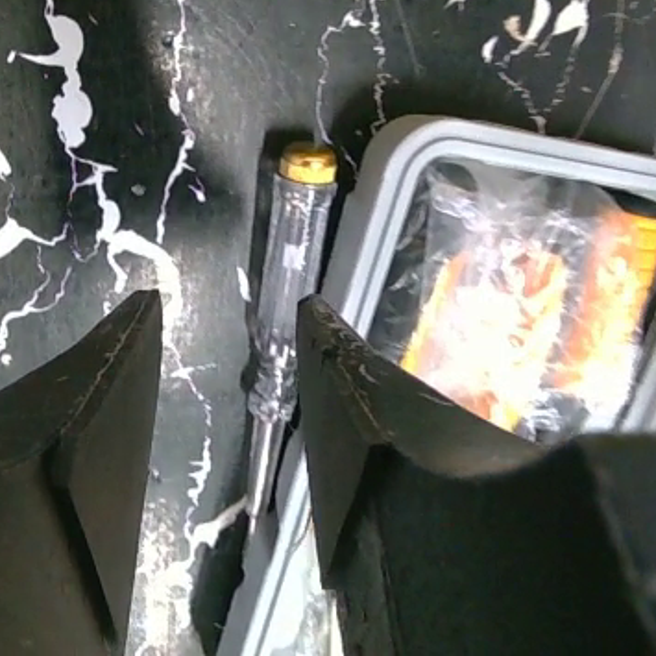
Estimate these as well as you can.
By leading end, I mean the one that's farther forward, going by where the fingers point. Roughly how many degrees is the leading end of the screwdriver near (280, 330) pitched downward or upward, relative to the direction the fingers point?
Up by 64°.

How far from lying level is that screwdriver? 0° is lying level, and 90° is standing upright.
5°.

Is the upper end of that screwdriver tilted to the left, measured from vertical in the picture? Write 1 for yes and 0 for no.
0

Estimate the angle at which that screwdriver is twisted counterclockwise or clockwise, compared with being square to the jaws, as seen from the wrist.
CW by 5°.

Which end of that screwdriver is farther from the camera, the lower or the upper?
Lower.

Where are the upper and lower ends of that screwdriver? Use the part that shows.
(307, 142) and (251, 531)

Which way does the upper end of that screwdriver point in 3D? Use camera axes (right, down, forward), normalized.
[0.15, -0.84, -0.52]

